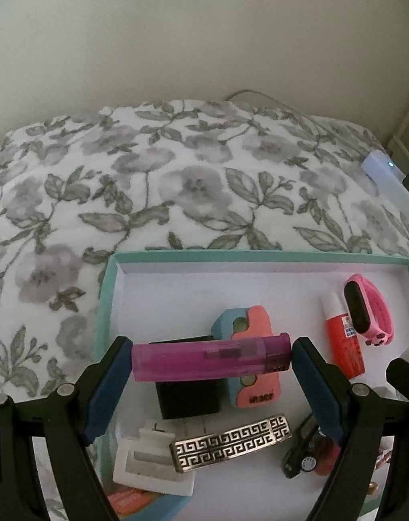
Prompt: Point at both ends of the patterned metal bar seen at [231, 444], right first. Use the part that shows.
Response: [288, 424] and [172, 458]

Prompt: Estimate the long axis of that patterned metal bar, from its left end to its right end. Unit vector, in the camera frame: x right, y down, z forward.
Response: (0.93, 0.03, 0.38)

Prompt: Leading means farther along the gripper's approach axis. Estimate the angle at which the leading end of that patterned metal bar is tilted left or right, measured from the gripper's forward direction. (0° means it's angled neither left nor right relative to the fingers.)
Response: 68 degrees right

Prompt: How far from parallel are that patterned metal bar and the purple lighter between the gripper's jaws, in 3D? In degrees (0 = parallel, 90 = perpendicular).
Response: 24 degrees

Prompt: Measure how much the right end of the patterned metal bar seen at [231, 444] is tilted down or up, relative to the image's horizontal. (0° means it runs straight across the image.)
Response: 16 degrees up

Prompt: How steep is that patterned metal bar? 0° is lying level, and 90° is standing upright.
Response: 18 degrees

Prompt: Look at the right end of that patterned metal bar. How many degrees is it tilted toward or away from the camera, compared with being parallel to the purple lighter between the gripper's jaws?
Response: 21 degrees away

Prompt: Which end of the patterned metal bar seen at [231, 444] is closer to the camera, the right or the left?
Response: left

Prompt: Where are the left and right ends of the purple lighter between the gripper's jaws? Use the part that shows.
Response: [132, 365] and [291, 350]

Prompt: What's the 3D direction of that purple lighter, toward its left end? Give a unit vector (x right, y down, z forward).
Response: (-1.00, 0.09, 0.01)

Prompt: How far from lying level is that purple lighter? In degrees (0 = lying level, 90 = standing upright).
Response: 6 degrees

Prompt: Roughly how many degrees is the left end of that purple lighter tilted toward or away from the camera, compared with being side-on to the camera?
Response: 1 degree away

